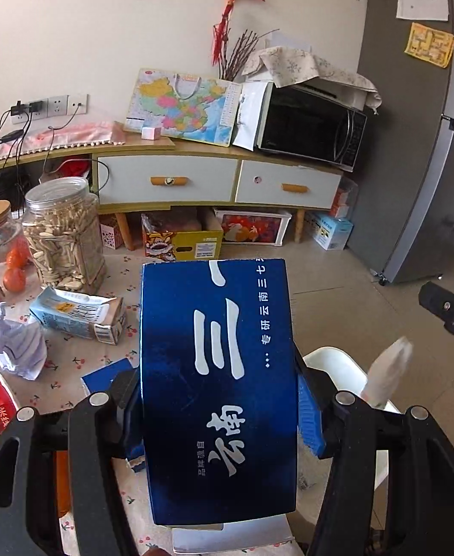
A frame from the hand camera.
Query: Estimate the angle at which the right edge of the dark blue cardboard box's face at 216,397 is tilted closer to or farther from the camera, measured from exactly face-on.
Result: 1 degree farther
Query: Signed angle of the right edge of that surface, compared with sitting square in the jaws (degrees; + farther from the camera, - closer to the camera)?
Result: 2
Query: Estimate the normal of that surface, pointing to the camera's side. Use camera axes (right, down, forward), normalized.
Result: x=0.06, y=-0.41, z=-0.91
